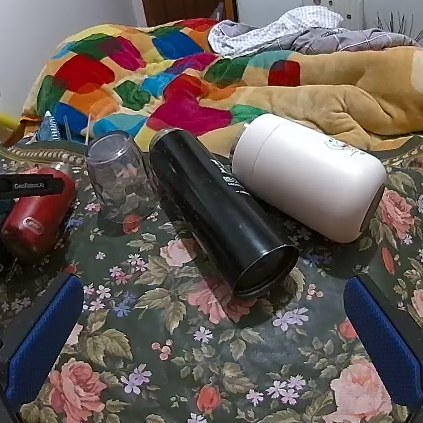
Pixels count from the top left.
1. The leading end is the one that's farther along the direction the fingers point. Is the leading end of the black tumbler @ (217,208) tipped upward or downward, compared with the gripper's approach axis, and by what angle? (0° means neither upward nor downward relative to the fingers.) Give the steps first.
Ends: upper (159,131); lower (275,285)
Axis, lower to upper (right, down, forward): [-0.46, -0.63, 0.63]
Fingers: [-0.01, -0.32, 0.95]
Result: 26 deg up
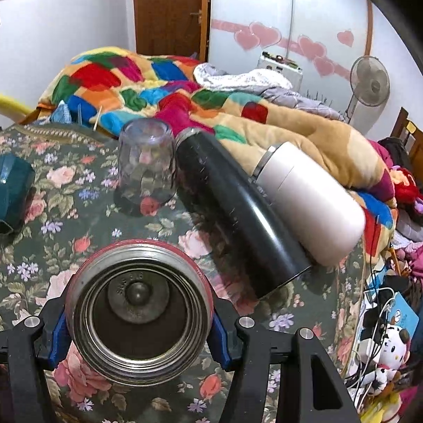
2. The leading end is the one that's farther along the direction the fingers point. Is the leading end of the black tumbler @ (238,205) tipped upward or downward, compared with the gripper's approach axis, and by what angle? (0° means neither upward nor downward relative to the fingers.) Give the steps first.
Ends: upper (179,133); lower (286,283)
Axis, lower to upper (right, down, forward): [-0.48, -0.74, 0.48]
Fingers: [-0.33, -0.19, 0.92]
Result: 39 deg up
